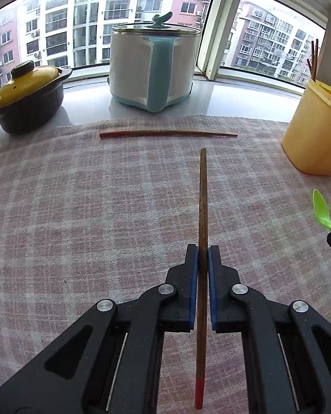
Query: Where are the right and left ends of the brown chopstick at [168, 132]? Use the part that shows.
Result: [237, 136] and [99, 135]
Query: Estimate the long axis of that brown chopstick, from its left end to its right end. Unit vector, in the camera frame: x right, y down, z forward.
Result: [0.99, -0.06, 0.11]
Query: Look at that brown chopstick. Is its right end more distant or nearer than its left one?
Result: more distant
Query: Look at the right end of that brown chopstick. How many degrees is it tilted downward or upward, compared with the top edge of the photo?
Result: 0°
